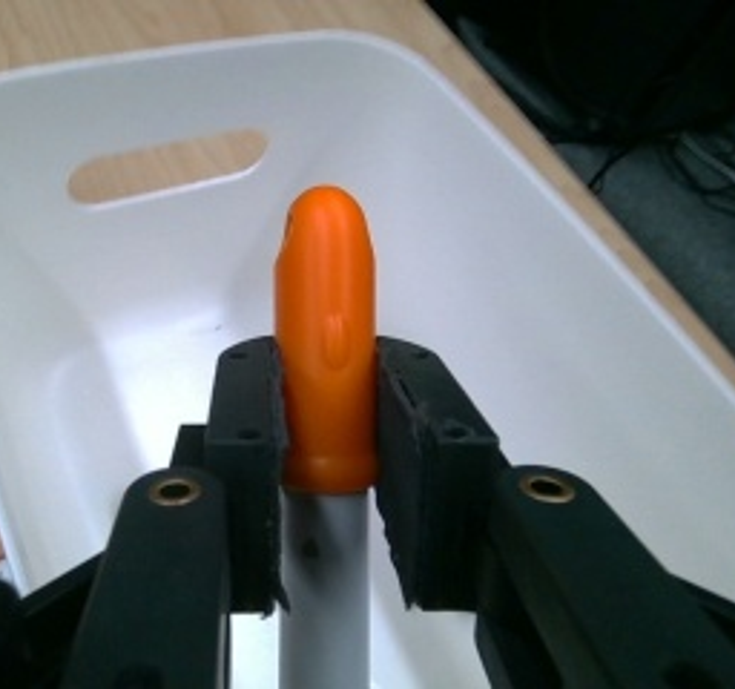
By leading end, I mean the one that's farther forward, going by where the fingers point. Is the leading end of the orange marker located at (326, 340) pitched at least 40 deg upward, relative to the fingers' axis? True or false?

true

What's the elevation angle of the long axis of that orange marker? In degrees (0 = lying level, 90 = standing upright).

22 deg

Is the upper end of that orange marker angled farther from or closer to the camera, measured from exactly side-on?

farther

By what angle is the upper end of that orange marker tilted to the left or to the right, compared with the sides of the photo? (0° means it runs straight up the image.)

1 deg left

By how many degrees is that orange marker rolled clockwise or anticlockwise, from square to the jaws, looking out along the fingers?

0 deg

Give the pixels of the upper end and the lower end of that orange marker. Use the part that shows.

(324, 187) and (328, 492)

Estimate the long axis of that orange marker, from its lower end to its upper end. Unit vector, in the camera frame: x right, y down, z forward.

(-0.03, -0.98, 0.18)

